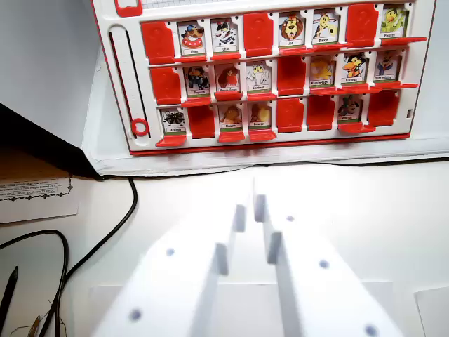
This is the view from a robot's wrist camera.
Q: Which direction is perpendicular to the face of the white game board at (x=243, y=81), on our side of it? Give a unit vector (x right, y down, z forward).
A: [-0.02, 0.44, -0.90]
